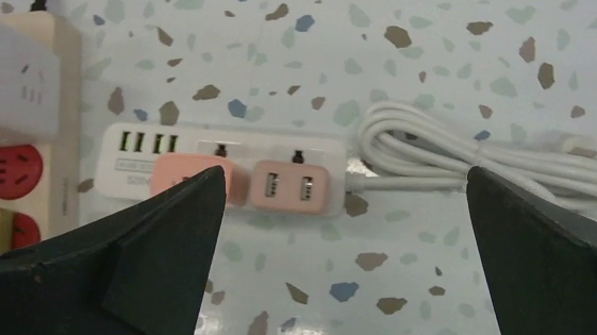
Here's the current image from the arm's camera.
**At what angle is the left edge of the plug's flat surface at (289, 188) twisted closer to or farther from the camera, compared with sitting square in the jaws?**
Farther from the camera by 6 degrees.

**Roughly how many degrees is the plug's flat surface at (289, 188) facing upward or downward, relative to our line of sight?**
Upward by 3 degrees.

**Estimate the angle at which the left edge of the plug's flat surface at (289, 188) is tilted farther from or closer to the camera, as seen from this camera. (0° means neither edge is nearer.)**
Farther from the camera by 14 degrees.

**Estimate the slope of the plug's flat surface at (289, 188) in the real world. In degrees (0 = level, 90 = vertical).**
6 degrees.

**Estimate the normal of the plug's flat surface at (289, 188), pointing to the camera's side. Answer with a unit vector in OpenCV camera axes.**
[-0.22, -0.10, -0.97]

